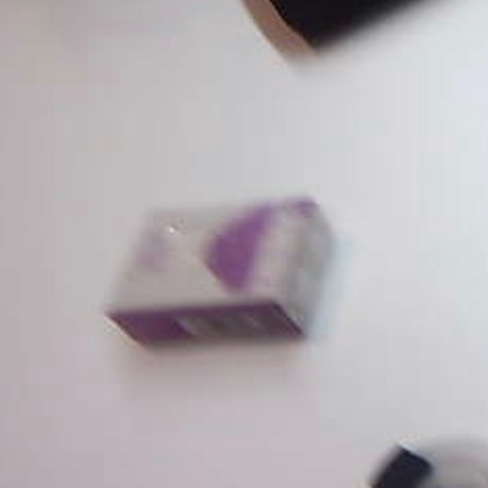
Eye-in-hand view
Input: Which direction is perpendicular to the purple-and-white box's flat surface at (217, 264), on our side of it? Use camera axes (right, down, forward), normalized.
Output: x=-0.43, y=-0.61, z=-0.66
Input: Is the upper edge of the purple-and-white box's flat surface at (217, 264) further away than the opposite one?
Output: Yes
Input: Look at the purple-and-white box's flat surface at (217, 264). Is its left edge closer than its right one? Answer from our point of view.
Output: No
